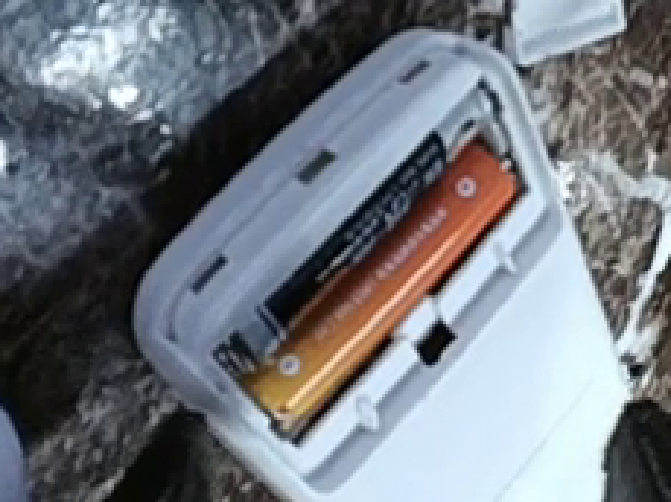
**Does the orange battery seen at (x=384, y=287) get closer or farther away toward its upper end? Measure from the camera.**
farther away

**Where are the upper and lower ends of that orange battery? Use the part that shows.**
(x=501, y=160) and (x=263, y=410)

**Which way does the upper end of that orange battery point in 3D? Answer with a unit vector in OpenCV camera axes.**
x=0.68, y=-0.70, z=0.19

